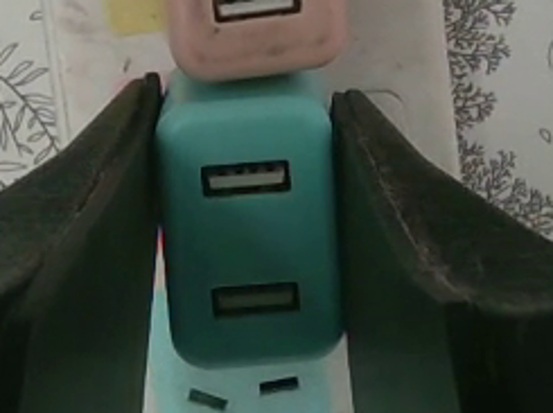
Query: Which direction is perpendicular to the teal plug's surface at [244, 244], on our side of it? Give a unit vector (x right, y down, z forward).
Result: [0.09, 0.28, -0.95]
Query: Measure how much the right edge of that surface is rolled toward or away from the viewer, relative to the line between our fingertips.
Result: 5° away
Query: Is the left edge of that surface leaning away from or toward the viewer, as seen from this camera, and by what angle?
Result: 4° toward
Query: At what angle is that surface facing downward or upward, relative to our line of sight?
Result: 19° down
